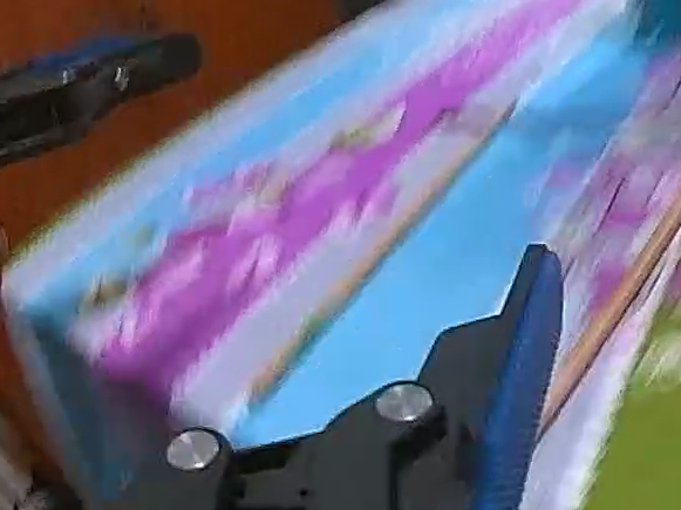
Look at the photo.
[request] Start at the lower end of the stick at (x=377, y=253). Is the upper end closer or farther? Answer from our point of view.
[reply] farther
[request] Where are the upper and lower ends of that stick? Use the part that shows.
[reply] (x=512, y=106) and (x=250, y=401)
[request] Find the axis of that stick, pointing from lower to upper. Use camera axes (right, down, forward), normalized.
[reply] x=0.57, y=-0.59, z=0.57
